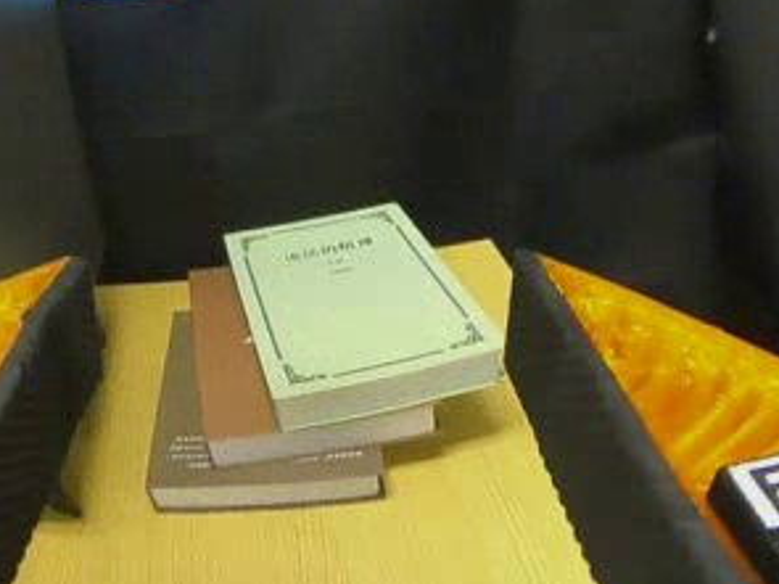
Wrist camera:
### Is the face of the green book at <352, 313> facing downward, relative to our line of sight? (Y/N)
N

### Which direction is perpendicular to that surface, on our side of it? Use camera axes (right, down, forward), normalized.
x=-0.11, y=-0.82, z=-0.57

